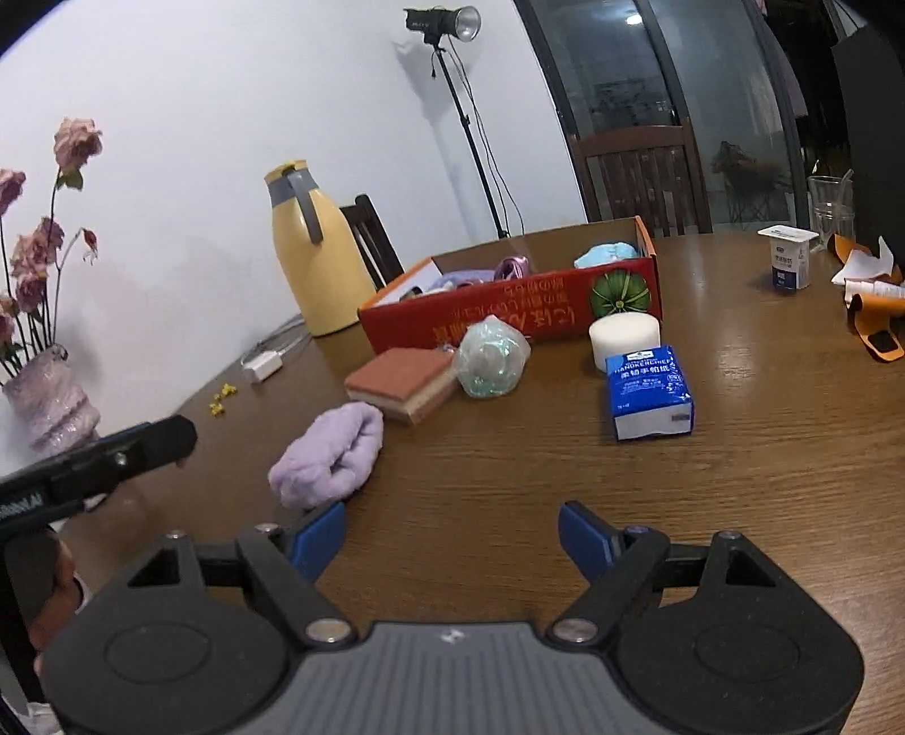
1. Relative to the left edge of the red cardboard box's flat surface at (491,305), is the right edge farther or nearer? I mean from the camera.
nearer
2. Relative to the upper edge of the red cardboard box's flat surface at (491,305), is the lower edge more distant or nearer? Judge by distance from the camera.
more distant
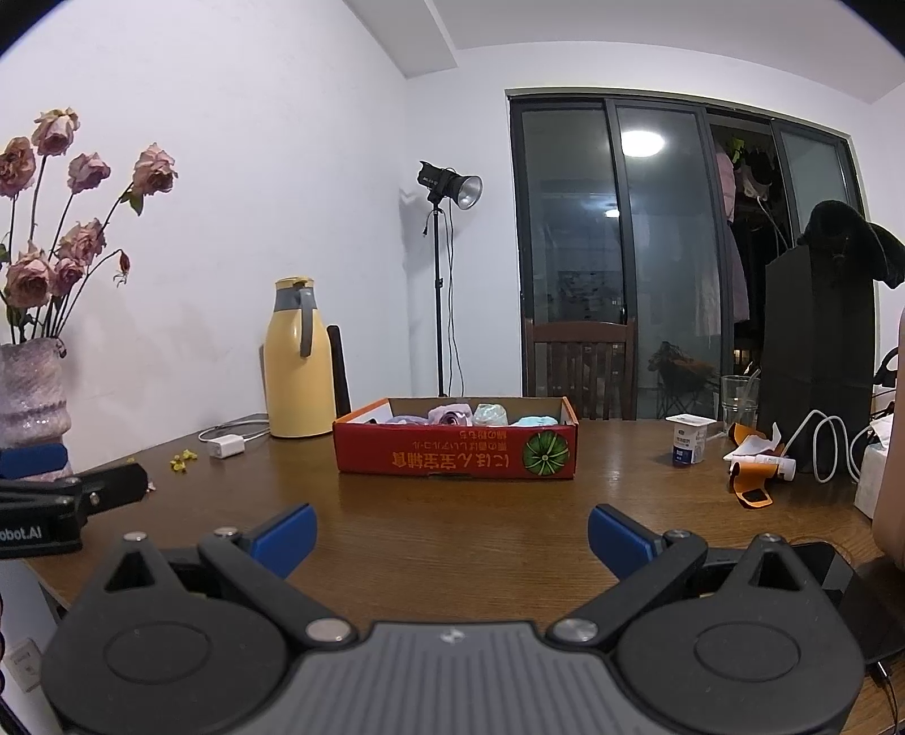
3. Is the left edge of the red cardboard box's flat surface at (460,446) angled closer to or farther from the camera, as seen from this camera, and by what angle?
12° farther
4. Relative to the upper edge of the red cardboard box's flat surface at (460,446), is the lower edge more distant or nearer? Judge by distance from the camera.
more distant
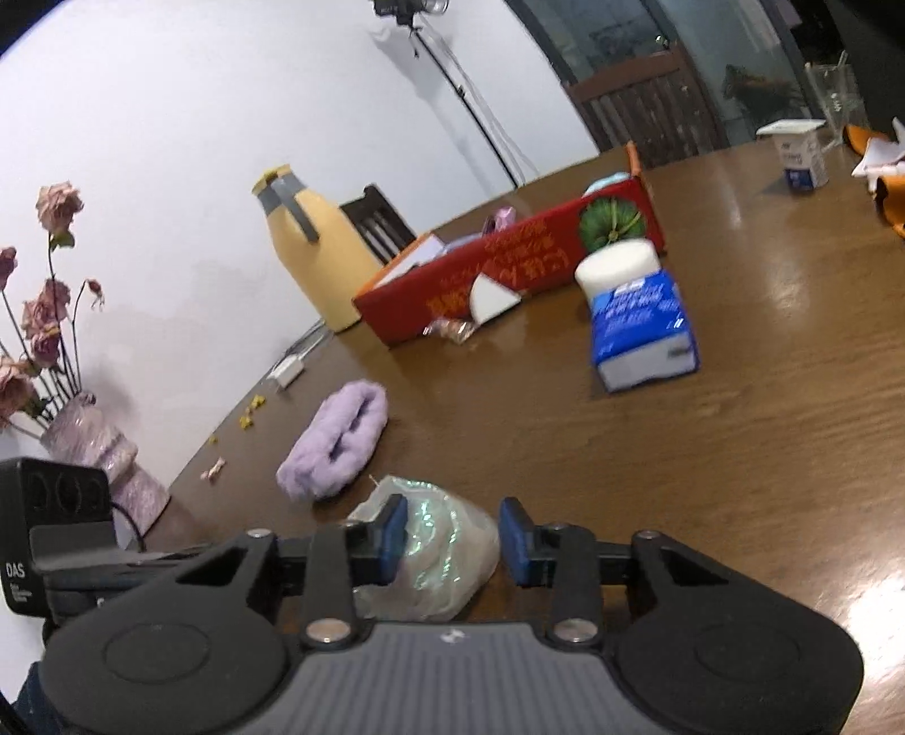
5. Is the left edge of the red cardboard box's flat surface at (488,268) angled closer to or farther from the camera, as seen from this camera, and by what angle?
17° farther
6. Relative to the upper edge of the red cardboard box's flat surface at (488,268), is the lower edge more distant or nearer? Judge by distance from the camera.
more distant
